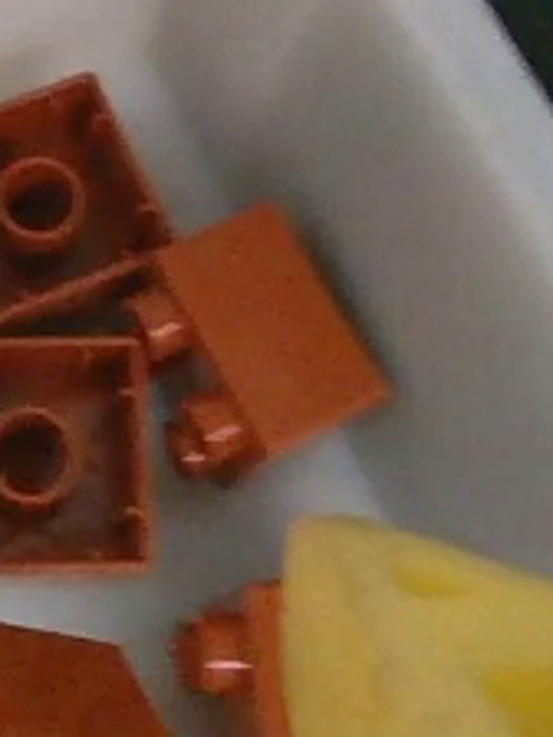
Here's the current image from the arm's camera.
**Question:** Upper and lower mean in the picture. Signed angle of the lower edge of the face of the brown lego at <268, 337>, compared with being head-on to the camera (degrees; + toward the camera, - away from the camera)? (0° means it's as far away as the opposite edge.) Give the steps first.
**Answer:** Normal (right, down, forward): (0.19, -0.26, -0.95)
Result: 17

